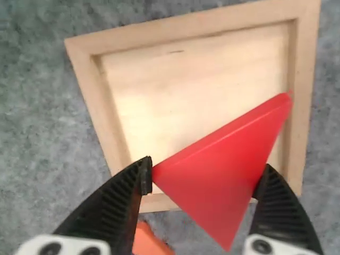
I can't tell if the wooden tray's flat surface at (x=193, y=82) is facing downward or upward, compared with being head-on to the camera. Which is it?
Down.
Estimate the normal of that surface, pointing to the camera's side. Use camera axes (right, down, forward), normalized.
[-0.06, 0.47, -0.88]
